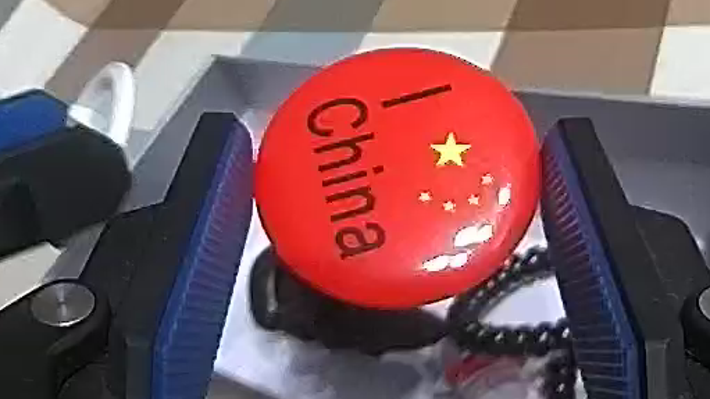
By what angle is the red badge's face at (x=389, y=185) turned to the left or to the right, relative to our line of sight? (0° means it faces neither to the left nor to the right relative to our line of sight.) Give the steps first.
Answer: Normal (right, down, forward): (-0.11, -0.32, -0.94)
Result: left by 5 degrees
